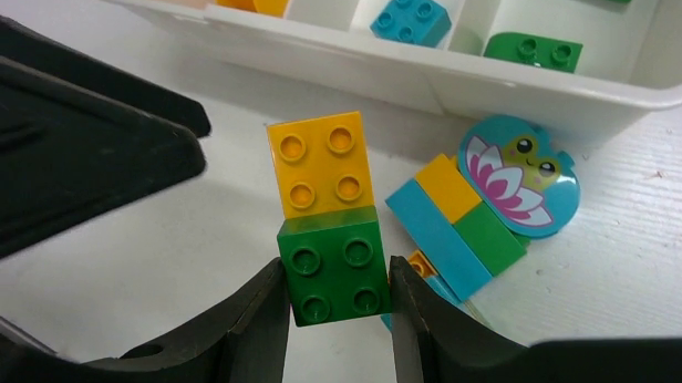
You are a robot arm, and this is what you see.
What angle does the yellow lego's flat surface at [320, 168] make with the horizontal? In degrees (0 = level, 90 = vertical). 25°
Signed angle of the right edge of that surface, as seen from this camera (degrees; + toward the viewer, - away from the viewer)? 6
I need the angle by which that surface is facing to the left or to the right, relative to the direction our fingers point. to the left by 1°
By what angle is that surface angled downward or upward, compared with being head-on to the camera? downward by 3°
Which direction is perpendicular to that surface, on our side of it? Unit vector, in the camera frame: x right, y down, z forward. x=-0.06, y=0.10, z=-0.99
